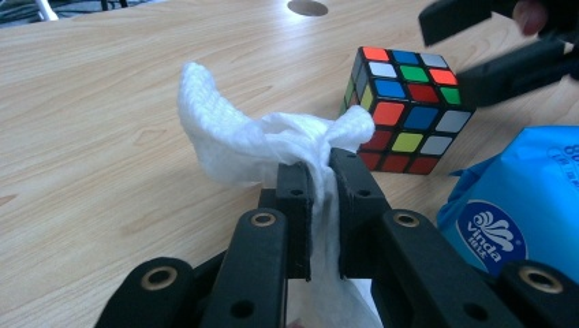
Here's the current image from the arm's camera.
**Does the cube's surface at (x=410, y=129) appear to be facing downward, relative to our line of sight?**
yes

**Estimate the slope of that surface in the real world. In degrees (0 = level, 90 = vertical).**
89°

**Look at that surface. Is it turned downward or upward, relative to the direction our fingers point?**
down

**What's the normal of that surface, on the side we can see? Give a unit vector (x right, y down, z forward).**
(0.00, 0.74, -0.67)

